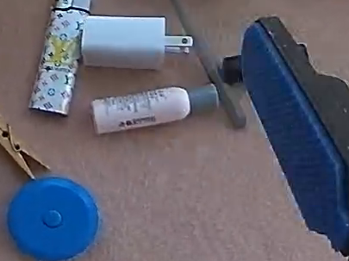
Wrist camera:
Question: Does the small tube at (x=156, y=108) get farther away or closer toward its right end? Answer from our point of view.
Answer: Farther away.

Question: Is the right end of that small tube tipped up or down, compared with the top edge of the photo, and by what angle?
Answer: 10 degrees up.

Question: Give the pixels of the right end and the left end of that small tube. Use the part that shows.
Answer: (x=219, y=96) and (x=92, y=118)

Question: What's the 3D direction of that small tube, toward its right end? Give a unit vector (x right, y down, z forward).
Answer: [0.96, -0.17, 0.22]

